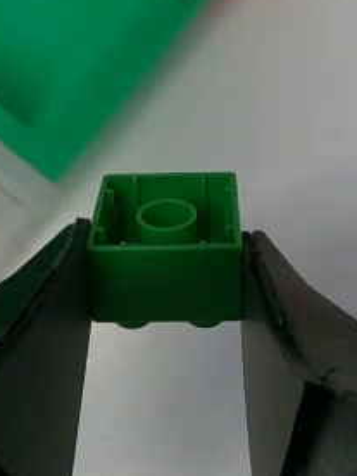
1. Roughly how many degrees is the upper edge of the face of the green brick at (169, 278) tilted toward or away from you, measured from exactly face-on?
Toward me by 36 deg
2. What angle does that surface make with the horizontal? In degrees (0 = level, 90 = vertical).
36 deg
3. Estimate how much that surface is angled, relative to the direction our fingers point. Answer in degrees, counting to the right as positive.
0
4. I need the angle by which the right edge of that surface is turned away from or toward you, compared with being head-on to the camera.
Toward me by 3 deg
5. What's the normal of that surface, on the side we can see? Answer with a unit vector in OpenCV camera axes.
[-0.03, 0.54, -0.84]
